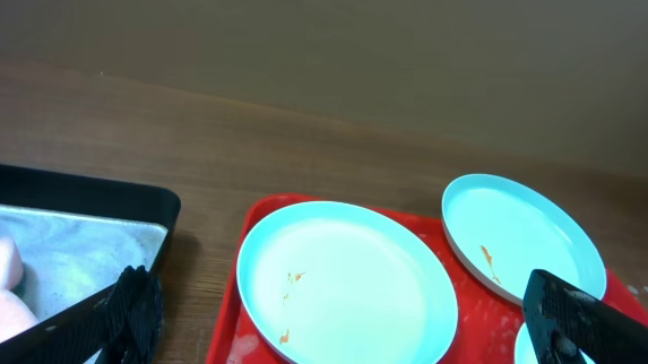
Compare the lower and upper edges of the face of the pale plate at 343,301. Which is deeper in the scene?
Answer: The upper edge.
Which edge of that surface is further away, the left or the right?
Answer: The right edge.
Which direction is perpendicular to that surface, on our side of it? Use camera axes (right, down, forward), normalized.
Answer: [0.21, -0.79, -0.57]
